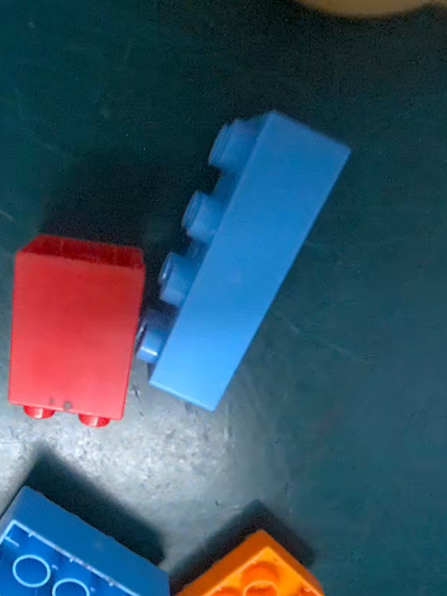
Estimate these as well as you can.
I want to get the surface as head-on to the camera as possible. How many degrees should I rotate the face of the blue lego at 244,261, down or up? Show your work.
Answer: Normal (right, down, forward): [0.12, 0.23, -0.97]
Result: turn it up by 10°
